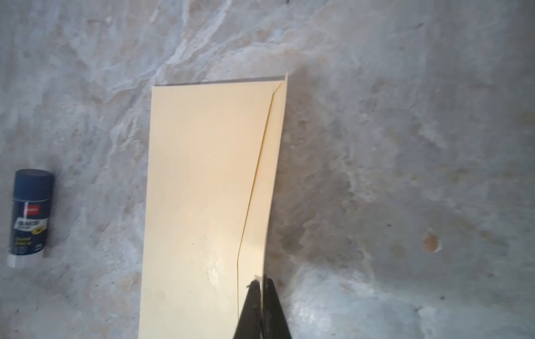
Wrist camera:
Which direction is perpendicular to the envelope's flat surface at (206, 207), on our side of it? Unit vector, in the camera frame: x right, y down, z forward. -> [-0.31, -0.01, -0.95]
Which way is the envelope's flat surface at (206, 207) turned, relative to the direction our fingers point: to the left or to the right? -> to the left
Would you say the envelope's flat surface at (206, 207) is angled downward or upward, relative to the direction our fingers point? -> upward
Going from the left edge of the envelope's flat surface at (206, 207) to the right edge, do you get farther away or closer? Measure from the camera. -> closer
